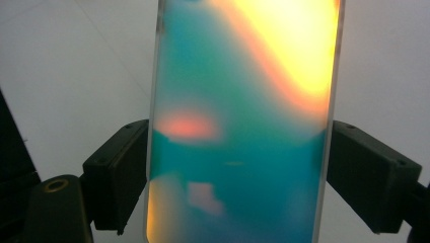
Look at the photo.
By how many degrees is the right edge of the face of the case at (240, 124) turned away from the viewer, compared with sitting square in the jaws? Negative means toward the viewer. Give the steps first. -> Normal (right, down, forward): x=-0.02, y=0.09, z=-1.00
Line between the fingertips: x=1.00, y=0.01, z=0.01
Result: -2
